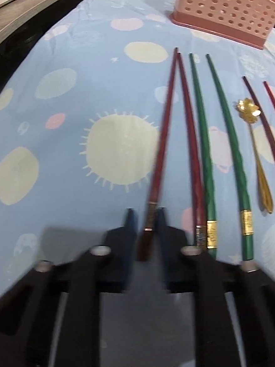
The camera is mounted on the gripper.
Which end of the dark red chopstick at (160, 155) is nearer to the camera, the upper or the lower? lower
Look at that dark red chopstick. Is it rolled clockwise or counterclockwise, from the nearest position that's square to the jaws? clockwise
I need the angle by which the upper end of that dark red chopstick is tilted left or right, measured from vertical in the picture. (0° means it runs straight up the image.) right by 9°
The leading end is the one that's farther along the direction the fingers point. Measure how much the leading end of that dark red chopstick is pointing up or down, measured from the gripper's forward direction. up by 49°
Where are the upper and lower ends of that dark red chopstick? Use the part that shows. (175, 49) and (142, 261)
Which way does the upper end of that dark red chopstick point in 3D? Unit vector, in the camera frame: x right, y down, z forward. [0.19, -0.93, 0.33]
